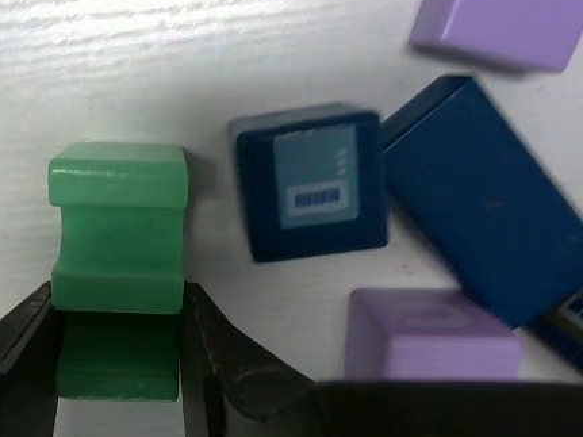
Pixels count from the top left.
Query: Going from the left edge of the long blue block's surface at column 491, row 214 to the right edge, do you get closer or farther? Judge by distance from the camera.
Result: farther
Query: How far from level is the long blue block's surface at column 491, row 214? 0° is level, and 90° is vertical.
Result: 2°
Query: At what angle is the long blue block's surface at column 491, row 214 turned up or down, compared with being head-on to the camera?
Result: down by 15°
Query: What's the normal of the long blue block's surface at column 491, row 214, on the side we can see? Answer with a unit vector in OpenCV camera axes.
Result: x=0.18, y=0.23, z=-0.95
